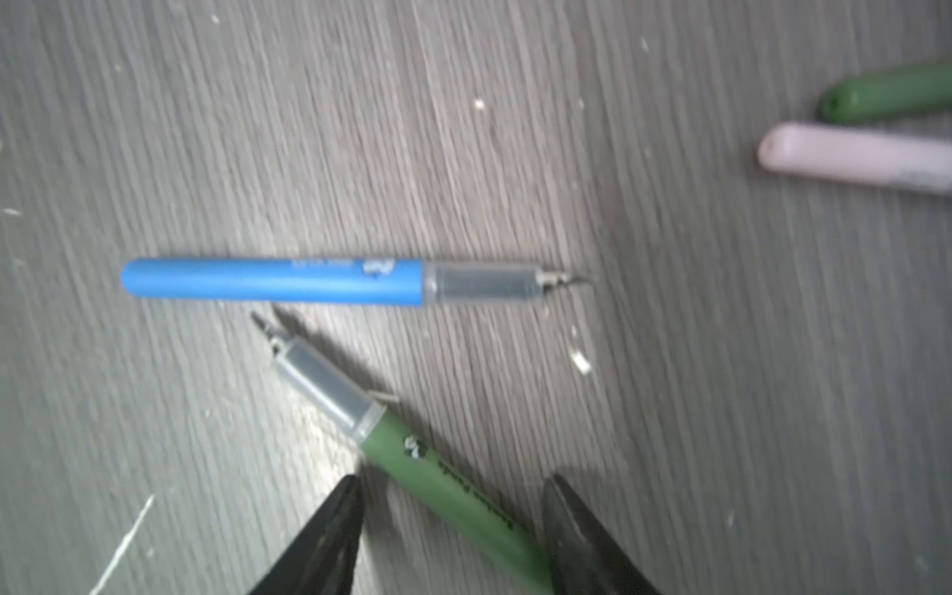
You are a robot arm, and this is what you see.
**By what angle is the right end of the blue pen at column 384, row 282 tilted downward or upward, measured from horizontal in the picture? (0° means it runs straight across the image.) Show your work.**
Ends: right column 582, row 285; left column 120, row 278
Result: 1 degree downward.

